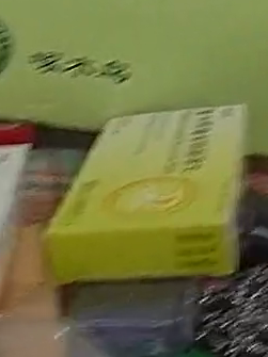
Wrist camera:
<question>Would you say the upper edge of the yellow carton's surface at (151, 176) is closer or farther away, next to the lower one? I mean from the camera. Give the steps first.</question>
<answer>Normal (right, down, forward): x=-0.16, y=-0.90, z=-0.41
Result: farther away</answer>
